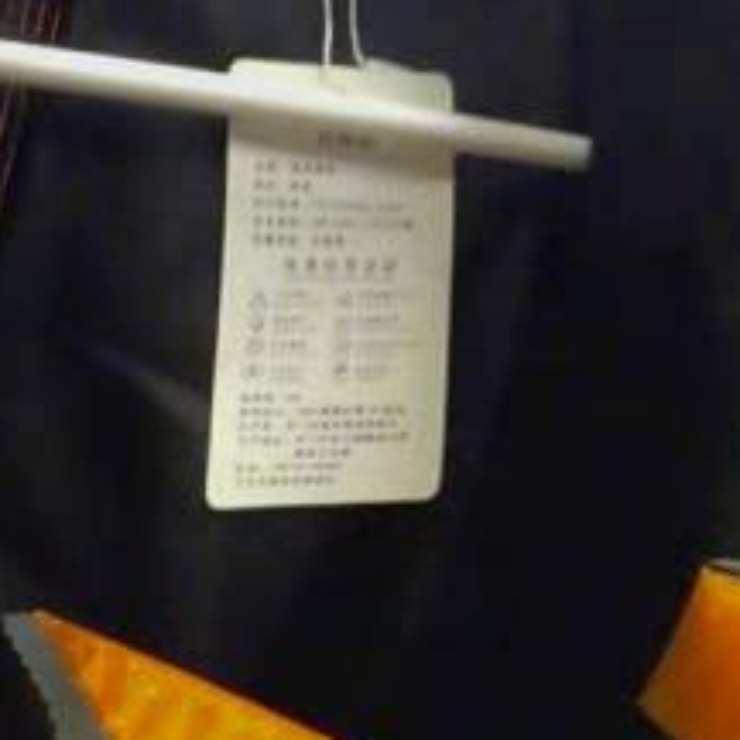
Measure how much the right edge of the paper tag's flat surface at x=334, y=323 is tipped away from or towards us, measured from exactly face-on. 28° away from us
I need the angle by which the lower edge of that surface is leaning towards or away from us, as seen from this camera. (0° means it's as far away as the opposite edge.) 4° away from us
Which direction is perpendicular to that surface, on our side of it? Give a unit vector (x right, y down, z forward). x=0.50, y=0.10, z=-0.86
